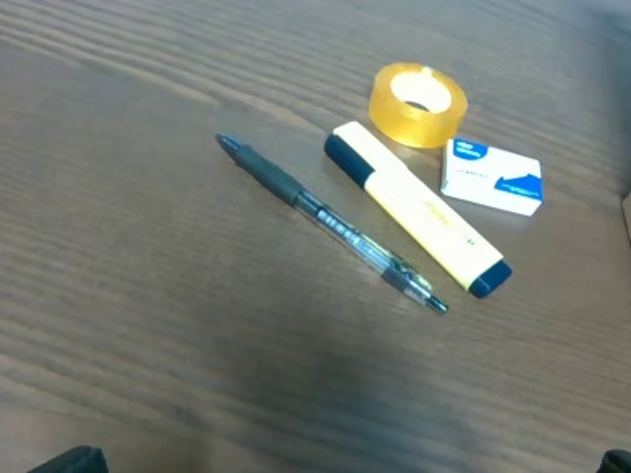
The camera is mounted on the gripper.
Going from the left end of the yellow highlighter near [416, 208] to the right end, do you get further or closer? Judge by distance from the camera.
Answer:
closer
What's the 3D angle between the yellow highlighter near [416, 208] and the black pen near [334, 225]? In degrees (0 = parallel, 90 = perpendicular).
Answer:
10°
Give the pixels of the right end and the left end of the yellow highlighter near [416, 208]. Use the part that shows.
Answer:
[498, 286] and [334, 130]
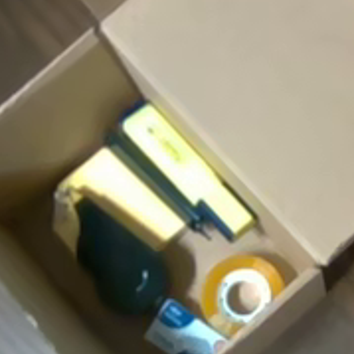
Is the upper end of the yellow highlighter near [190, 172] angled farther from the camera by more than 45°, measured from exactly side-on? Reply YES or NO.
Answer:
NO
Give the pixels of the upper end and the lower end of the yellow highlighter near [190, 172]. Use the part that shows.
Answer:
[131, 112] and [246, 229]
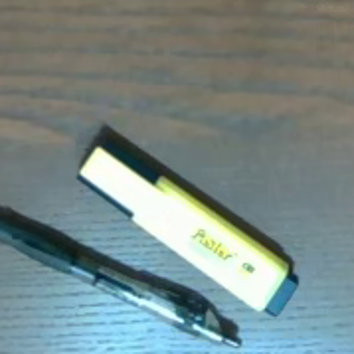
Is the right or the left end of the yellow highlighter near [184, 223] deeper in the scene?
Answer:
the right end
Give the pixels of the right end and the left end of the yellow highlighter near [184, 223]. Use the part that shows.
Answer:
[286, 302] and [89, 149]
